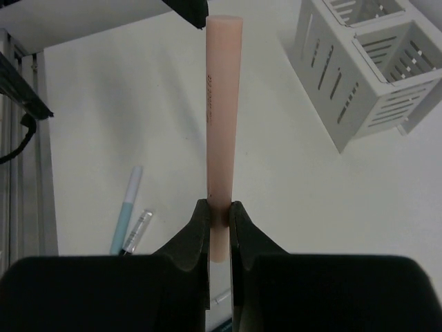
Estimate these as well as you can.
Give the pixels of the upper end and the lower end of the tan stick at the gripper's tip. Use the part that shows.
224,16 and 218,261
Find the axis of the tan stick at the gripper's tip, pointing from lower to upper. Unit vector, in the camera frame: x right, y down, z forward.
(0.02, -0.83, -0.55)
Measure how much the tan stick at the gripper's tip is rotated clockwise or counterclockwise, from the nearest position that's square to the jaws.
2° clockwise.
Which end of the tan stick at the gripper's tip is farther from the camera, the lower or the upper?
The lower end.
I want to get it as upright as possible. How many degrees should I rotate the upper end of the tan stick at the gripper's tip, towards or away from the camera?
Turn it 30° towards the camera.
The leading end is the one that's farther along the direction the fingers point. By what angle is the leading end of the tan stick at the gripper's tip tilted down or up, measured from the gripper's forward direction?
75° up.
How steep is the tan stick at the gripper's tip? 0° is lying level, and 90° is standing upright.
59°.
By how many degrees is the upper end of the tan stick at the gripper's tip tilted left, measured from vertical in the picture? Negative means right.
-1
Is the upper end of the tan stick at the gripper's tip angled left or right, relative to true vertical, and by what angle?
12° right.
